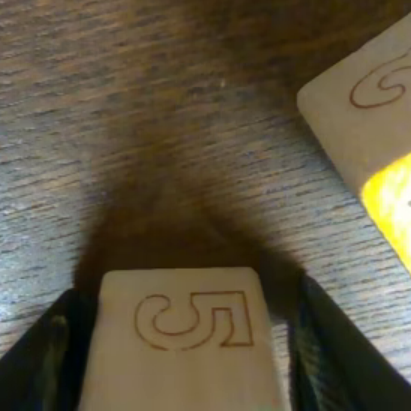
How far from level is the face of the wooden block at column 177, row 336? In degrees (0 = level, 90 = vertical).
85 degrees.
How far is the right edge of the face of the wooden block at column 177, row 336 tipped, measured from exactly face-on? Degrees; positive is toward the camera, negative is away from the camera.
2
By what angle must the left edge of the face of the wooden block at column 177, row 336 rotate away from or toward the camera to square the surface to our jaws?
Turn it 2 degrees toward the camera.
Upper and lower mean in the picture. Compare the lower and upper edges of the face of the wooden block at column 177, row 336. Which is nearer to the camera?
Lower.
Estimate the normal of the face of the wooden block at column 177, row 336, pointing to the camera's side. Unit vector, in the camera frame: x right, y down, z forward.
(0.00, -0.81, -0.59)
